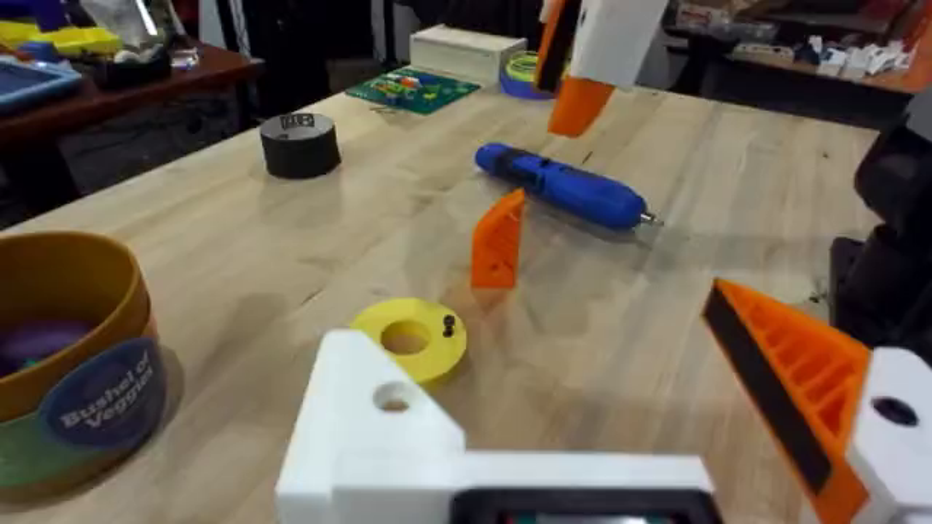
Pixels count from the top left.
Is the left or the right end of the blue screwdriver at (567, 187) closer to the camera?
Right
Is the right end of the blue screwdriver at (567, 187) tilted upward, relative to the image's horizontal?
Nope
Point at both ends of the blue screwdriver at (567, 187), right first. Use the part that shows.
(661, 225) and (477, 151)
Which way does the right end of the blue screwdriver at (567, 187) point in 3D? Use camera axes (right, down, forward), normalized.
[0.73, 0.41, -0.55]
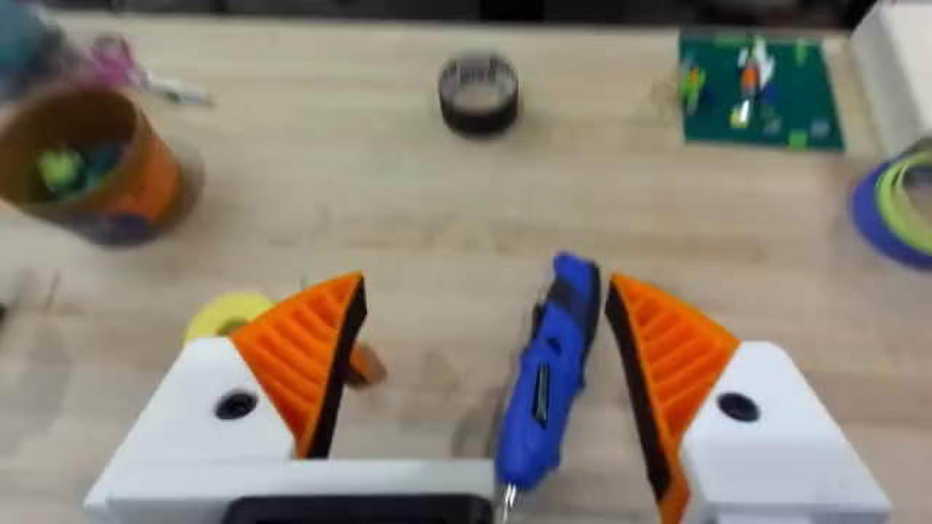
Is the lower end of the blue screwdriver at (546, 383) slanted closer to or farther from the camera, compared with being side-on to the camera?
Closer
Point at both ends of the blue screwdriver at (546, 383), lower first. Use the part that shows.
(503, 520) and (585, 259)
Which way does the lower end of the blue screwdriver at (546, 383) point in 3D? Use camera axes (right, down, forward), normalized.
[-0.36, 0.85, -0.40]
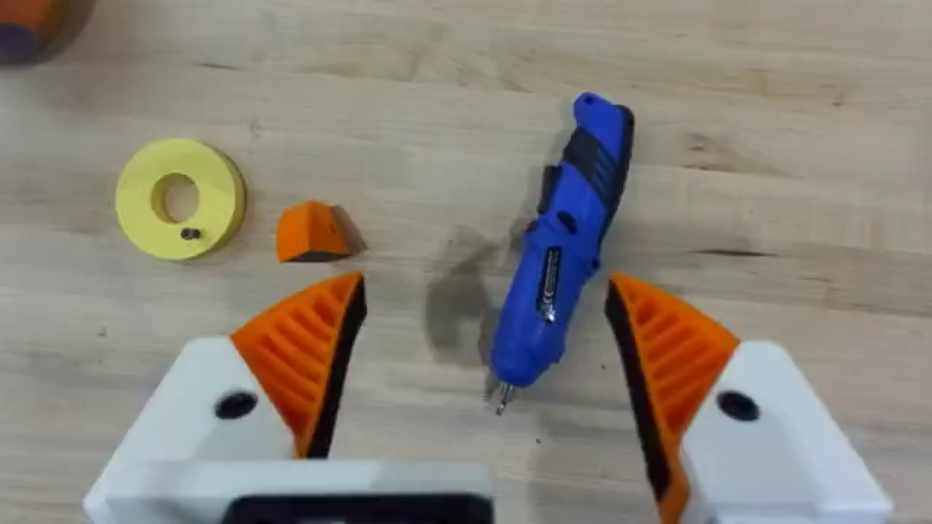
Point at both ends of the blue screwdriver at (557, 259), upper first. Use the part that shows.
(617, 101) and (498, 414)
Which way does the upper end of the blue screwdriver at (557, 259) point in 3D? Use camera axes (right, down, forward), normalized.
[0.36, -0.93, 0.03]
